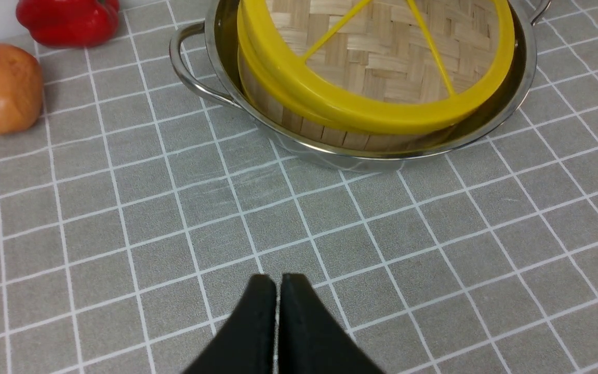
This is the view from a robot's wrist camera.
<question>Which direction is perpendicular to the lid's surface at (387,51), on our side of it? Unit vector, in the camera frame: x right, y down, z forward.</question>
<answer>[0.19, -0.33, -0.92]</answer>
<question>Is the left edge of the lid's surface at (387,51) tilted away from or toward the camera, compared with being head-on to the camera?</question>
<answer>Toward the camera.</answer>
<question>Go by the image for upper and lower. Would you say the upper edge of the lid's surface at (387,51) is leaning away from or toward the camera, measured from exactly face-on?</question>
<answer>Away from the camera.</answer>
